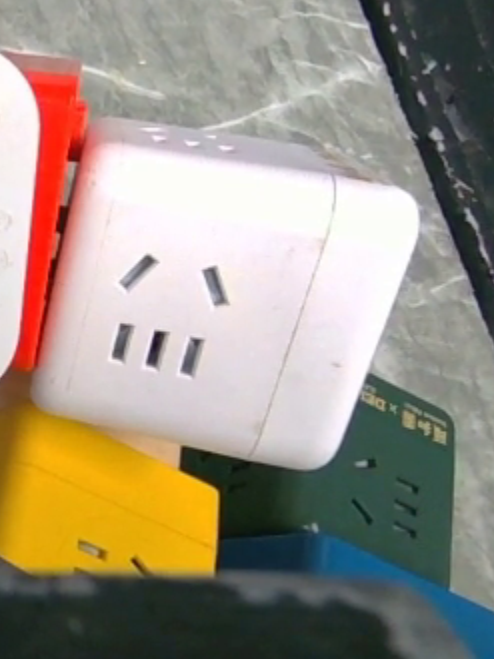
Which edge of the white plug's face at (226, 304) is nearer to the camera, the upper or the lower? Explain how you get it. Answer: Normal (right, down, forward): (0.23, 0.31, -0.92)
Result: Upper
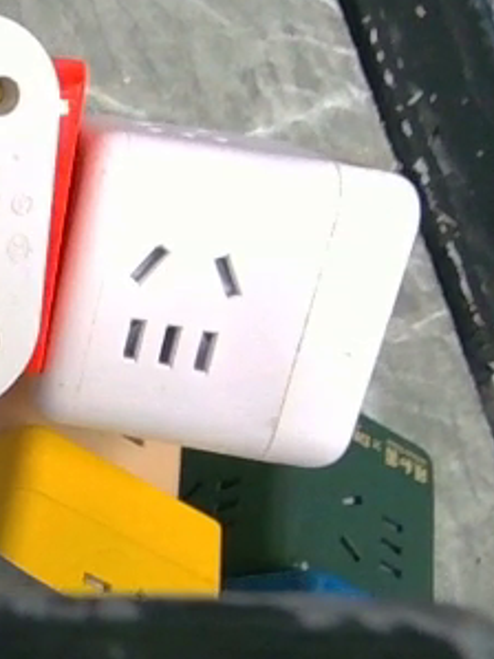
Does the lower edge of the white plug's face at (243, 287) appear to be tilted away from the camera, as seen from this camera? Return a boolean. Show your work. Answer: Normal (right, down, forward): (0.31, 0.20, -0.93)
Result: True
